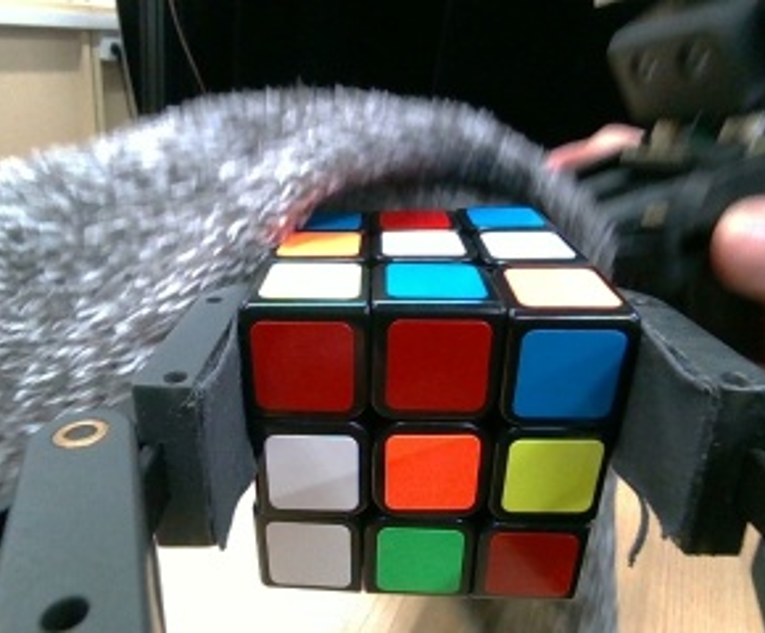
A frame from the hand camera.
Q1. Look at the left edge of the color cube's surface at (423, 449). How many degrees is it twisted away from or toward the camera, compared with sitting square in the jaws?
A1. away from the camera by 2°

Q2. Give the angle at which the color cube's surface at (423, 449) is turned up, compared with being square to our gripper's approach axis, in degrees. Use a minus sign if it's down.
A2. -5

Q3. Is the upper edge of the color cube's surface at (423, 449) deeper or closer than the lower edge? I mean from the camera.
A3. closer

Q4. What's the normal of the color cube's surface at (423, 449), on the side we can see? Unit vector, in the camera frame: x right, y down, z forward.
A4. x=-0.01, y=0.39, z=-0.92

